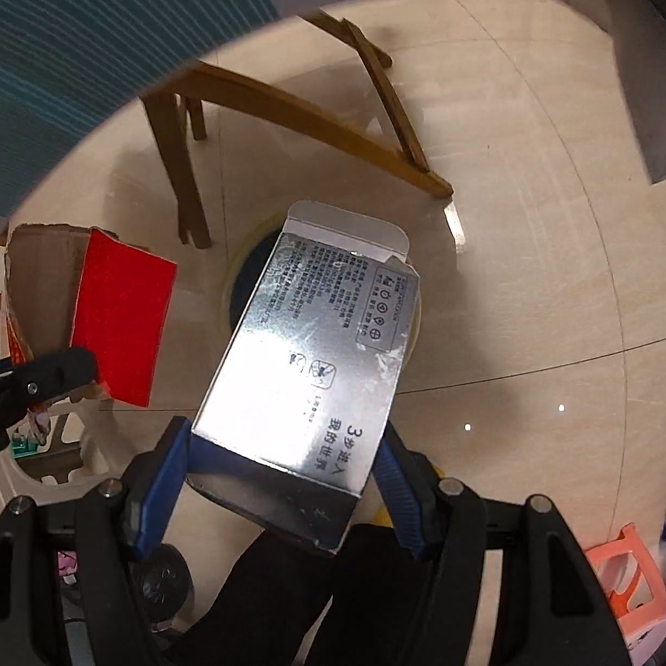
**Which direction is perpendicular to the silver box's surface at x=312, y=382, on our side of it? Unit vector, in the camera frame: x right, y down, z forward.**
x=0.08, y=-0.43, z=-0.90

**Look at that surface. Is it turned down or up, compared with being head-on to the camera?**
Up

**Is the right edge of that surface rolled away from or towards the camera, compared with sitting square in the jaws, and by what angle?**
4 degrees towards the camera

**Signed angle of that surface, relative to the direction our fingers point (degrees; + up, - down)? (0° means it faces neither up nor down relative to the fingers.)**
40

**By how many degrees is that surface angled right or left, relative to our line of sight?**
1 degree right

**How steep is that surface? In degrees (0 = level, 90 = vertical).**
31 degrees

